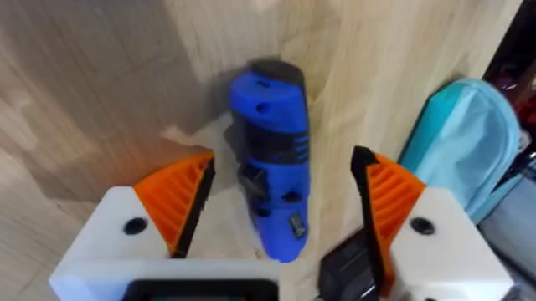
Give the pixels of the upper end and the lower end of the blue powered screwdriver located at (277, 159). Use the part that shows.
(271, 59) and (284, 262)
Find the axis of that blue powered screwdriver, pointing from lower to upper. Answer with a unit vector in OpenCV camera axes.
x=-0.07, y=-0.73, z=-0.68
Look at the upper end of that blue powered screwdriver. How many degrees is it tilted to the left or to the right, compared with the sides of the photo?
Left by 4 degrees
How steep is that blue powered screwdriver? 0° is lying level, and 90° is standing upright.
5 degrees
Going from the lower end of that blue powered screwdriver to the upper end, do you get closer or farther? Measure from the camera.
Closer
